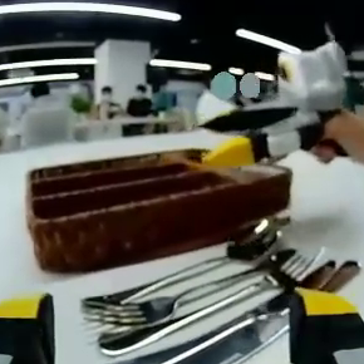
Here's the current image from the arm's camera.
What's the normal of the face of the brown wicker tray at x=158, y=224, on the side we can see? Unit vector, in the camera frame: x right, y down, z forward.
(0.53, 0.12, -0.84)

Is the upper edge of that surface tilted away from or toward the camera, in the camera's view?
Toward

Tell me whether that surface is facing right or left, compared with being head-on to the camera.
Right

